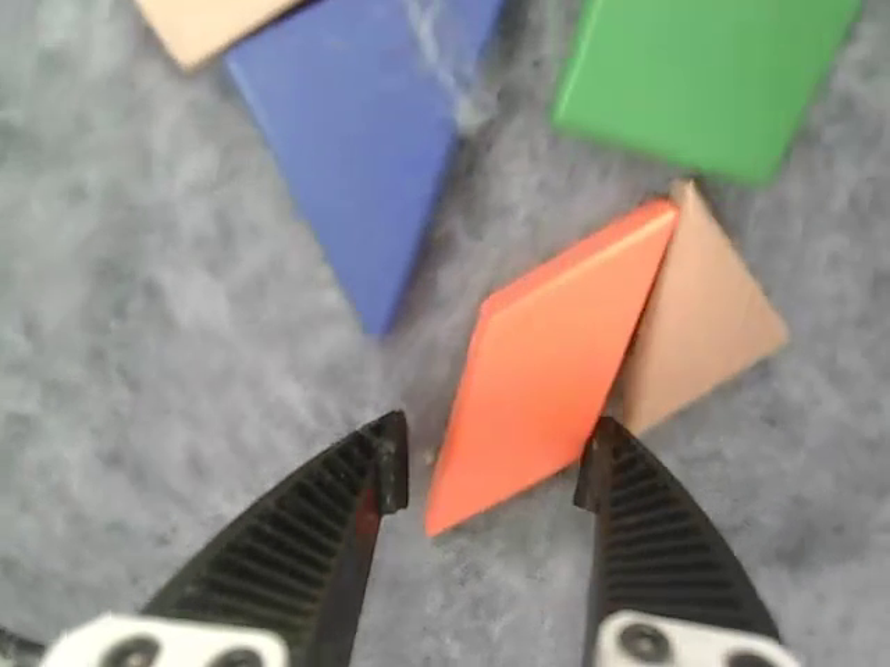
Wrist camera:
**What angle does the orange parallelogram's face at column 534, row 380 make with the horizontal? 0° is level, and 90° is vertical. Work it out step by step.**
Normal (right, down, forward): [0.07, 0.43, -0.90]
Up: [0.04, 0.43, -0.90]
Result: 2 degrees

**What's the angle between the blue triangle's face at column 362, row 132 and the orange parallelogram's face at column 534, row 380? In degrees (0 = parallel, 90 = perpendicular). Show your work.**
Normal (right, down, forward): [0.05, 0.42, -0.90]
Other normal: [0.07, 0.43, -0.90]
Result: 2 degrees

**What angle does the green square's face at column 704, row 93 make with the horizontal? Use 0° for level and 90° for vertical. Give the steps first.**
Normal (right, down, forward): [0.05, 0.44, -0.89]
Up: [0.04, 0.43, -0.90]
Result: 1 degree

